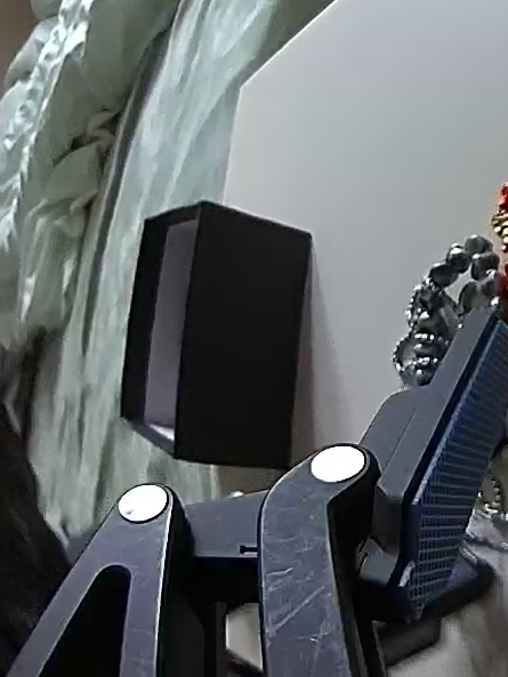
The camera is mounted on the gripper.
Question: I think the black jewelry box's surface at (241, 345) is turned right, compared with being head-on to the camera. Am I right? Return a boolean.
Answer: True

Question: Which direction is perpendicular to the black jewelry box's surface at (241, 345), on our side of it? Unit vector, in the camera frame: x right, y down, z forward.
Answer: (0.41, 0.04, -0.91)

